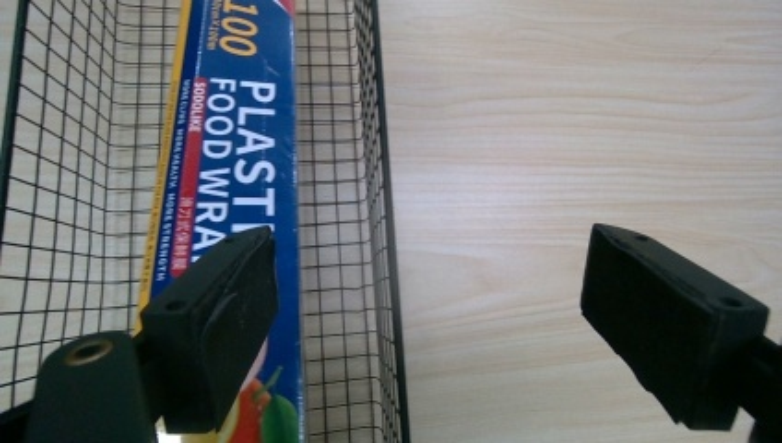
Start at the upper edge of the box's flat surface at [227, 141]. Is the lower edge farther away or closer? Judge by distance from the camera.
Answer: Closer
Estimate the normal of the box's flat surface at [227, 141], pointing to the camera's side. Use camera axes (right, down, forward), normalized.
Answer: [0.22, -0.34, -0.91]
